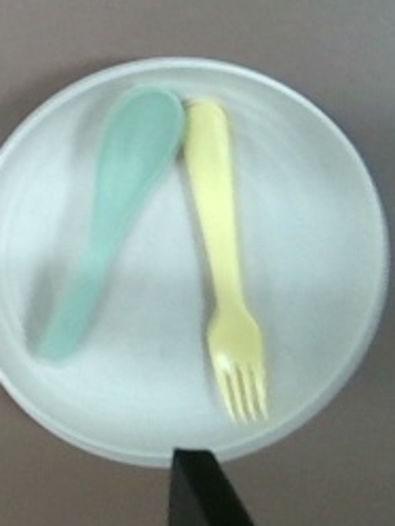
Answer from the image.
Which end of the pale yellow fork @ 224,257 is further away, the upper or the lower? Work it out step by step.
Ends: lower 247,420; upper 201,100
Axis, upper to lower (right, down, forward): (0.13, 0.94, 0.32)
Result: Lower
